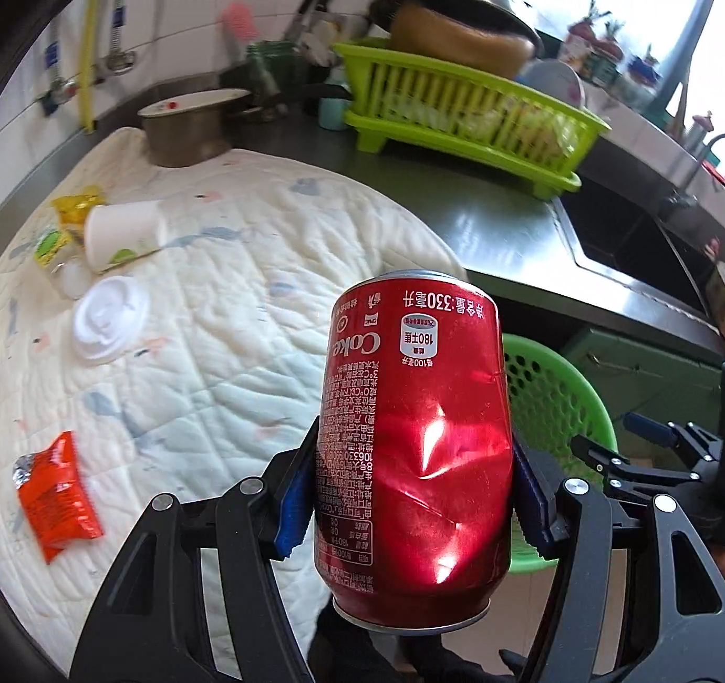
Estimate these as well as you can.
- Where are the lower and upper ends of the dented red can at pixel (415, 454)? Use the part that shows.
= (419, 633) and (411, 270)
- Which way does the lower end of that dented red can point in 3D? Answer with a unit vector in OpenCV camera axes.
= [-0.04, 0.92, -0.39]
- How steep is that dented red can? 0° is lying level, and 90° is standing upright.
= 10°
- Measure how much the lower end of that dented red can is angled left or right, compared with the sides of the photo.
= right by 1°
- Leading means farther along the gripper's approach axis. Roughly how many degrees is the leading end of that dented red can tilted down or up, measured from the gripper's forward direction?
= up by 51°
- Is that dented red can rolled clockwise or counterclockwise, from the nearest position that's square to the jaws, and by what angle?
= counterclockwise by 2°
